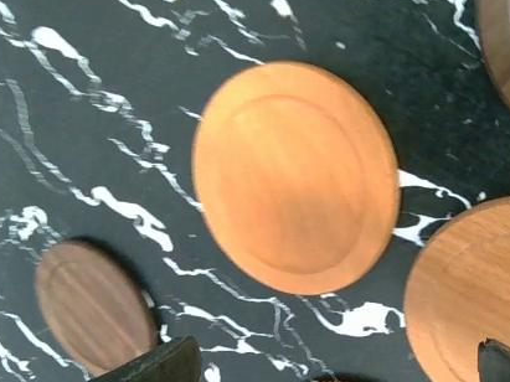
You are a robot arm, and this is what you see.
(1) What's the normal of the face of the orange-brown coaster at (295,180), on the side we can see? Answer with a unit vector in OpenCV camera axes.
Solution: x=-0.55, y=0.23, z=-0.81
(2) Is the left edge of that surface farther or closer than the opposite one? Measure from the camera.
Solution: Farther.
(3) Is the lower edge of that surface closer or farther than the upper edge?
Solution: Farther.
